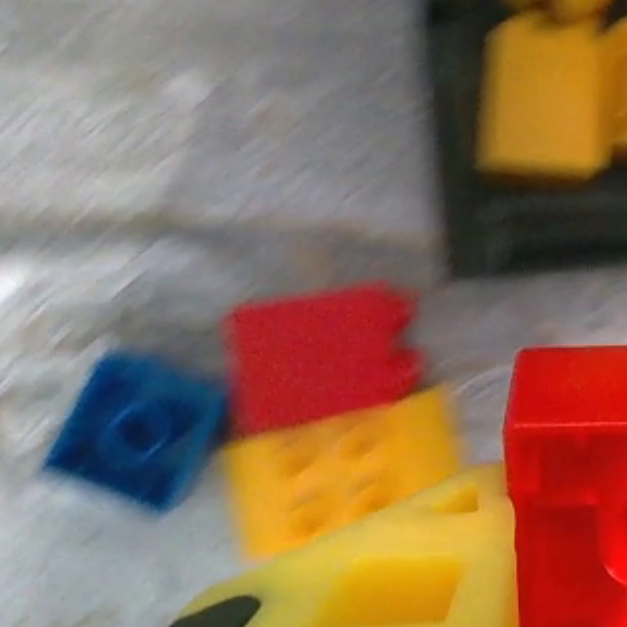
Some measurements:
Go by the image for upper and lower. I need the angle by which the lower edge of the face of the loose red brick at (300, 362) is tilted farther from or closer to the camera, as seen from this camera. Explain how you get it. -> Normal (right, down, forward): [-0.17, 0.02, -0.99]
Result: 5 degrees farther from the camera
